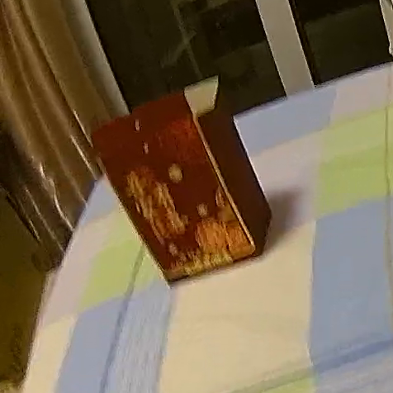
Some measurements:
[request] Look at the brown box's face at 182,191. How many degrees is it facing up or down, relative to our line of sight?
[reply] 35° down
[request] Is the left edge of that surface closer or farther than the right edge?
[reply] farther
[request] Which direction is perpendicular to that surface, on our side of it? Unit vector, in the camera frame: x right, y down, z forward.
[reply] x=-0.25, y=0.56, z=-0.79
